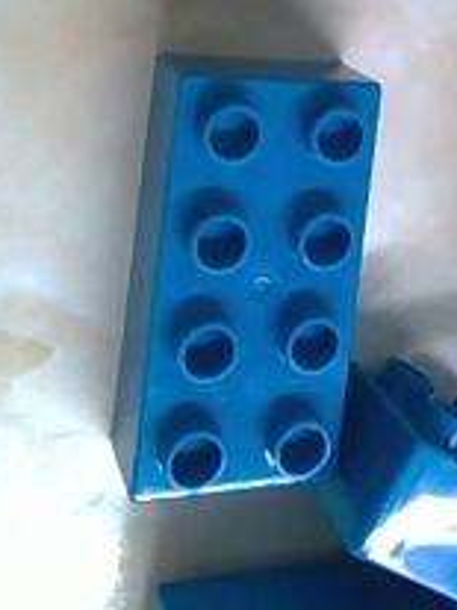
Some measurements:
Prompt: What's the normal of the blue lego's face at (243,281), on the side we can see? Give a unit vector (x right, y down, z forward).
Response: (0.25, 0.31, -0.92)

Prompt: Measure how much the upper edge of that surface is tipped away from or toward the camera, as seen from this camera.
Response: 18° toward

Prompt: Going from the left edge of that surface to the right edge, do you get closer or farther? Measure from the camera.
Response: Farther

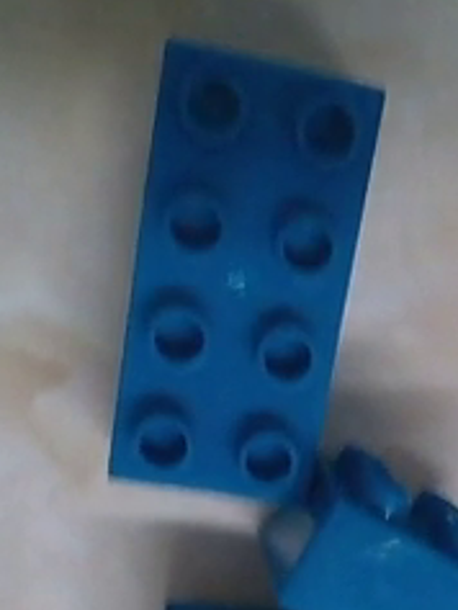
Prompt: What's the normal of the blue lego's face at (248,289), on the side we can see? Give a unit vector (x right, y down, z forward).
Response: (0.05, 0.10, -0.99)

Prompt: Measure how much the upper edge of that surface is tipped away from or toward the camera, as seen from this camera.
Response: 5° toward

